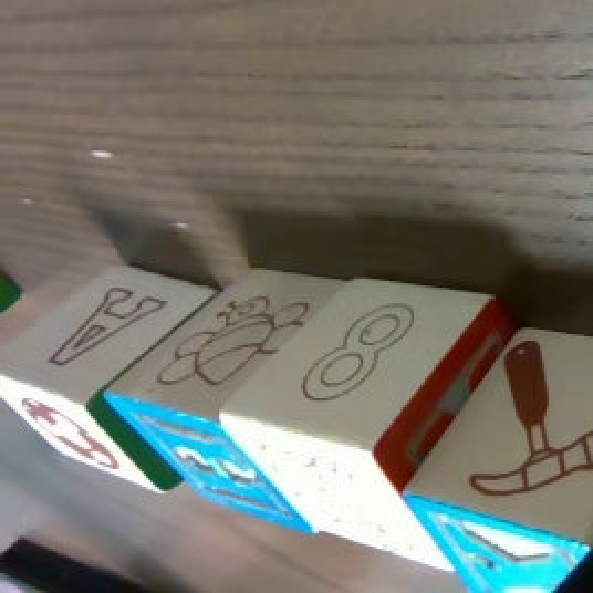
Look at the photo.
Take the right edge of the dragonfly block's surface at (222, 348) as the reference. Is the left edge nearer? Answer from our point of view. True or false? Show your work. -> Normal (right, down, forward): (-0.50, -0.69, -0.52)
Result: false
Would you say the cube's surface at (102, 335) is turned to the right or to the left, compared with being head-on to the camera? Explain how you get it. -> Normal (right, down, forward): (-0.44, -0.68, -0.58)
Result: to the left
